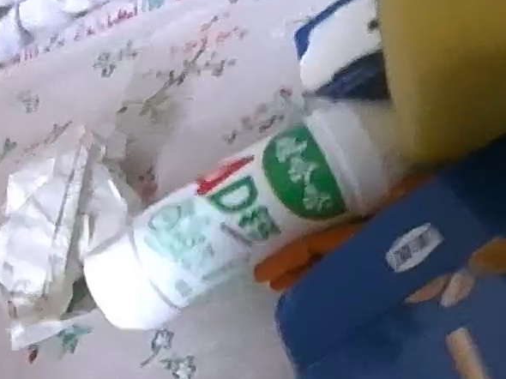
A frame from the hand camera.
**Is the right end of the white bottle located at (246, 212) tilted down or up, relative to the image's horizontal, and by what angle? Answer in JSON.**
{"direction": "up", "degrees": 30}

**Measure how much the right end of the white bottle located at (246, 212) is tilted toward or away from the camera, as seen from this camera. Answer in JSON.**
{"direction": "toward", "degrees": 6}

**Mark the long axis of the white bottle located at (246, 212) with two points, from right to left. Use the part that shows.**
(403, 130) and (97, 304)

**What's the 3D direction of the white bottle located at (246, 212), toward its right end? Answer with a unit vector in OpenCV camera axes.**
(0.88, -0.48, -0.06)

